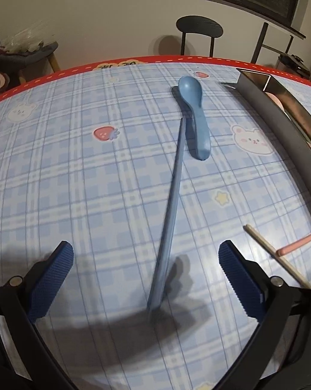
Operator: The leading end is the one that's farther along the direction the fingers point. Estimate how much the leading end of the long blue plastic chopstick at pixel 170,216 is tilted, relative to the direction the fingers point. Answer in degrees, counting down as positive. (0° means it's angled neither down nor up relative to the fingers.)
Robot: -49
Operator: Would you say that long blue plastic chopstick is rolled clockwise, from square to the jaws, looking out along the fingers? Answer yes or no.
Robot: Yes
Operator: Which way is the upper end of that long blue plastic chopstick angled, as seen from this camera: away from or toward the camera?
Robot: Away from the camera
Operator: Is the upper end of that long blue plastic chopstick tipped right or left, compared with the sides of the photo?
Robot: Right
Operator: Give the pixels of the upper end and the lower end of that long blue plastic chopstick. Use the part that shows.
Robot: 184,117 and 152,312
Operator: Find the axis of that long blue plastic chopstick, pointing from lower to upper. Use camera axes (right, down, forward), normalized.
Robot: (0.18, -0.89, 0.42)
